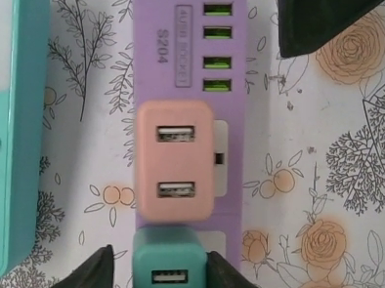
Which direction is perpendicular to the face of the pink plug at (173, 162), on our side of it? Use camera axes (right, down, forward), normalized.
[0.20, -0.03, -0.98]

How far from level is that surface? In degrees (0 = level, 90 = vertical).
3°

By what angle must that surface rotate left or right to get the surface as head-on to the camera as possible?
turn it 9° left

